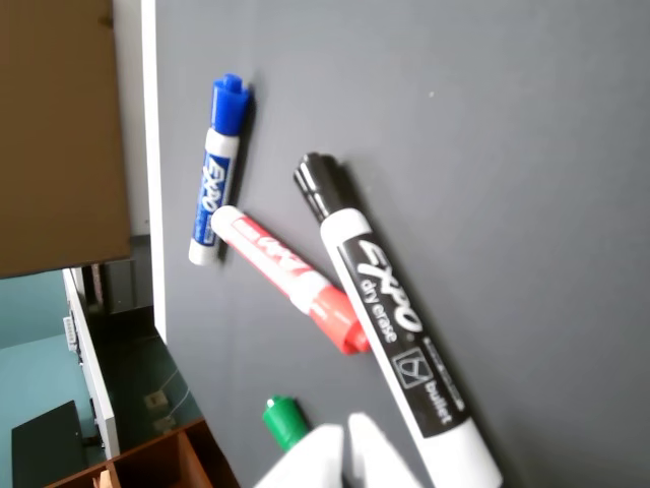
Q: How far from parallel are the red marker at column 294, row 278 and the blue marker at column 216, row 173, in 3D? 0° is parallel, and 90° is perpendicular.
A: 71°
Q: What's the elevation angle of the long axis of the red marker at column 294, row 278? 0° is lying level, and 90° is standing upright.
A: 1°
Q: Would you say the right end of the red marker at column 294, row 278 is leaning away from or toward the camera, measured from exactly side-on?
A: toward the camera
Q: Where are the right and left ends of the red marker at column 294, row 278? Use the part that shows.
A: column 371, row 346 and column 216, row 211
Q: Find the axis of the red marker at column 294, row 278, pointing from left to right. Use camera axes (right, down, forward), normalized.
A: [0.59, 0.39, -0.70]
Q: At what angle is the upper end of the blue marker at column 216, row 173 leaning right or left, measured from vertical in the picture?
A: 12° right
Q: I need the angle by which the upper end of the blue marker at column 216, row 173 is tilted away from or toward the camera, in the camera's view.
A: 32° toward the camera
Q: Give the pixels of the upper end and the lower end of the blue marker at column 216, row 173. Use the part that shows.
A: column 236, row 75 and column 197, row 265
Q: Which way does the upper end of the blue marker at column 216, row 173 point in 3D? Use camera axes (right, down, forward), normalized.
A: [0.36, -0.74, -0.57]
